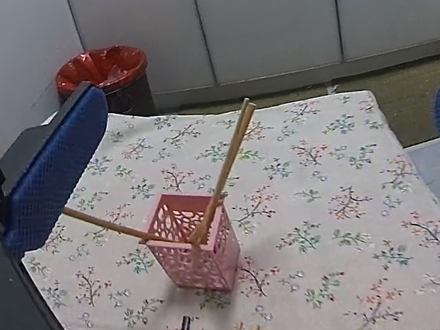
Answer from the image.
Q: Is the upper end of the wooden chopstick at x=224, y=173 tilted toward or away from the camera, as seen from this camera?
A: toward the camera
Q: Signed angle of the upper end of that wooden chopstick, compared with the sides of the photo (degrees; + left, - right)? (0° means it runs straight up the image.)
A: -21
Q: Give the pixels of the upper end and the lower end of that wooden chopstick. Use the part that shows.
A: x=251, y=100 and x=197, y=245
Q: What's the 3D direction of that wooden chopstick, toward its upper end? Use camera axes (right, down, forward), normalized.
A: [0.34, -0.91, -0.23]
